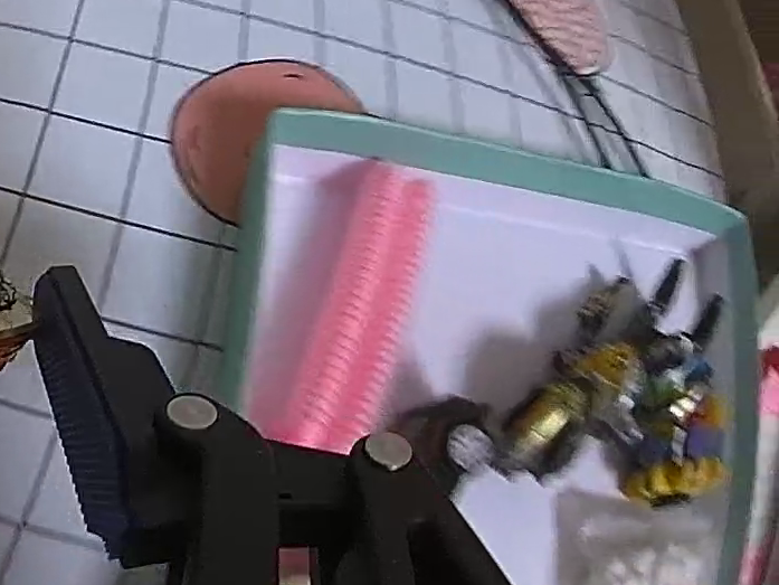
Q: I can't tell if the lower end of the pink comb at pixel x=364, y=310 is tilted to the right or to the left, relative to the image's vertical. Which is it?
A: to the left
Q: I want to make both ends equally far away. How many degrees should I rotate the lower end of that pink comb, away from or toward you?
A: turn it 27° away from me
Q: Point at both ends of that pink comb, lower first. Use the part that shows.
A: x=317, y=451 and x=396, y=165
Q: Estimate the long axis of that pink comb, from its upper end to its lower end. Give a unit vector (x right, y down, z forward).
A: (-0.19, 0.86, -0.47)
